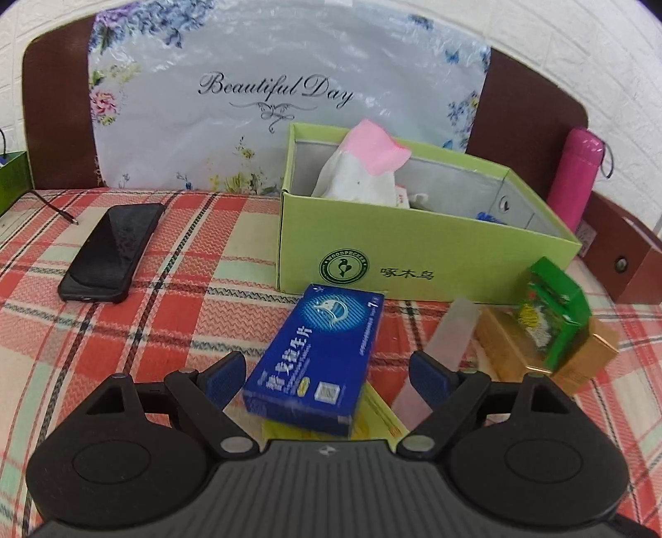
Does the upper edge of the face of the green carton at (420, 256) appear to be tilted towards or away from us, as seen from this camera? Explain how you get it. Normal (right, down, forward): (0.06, 0.69, -0.72)
Result: Towards
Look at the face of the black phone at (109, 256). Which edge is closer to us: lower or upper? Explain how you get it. Normal (right, down, forward): (0.16, -0.75, -0.64)
Result: Lower
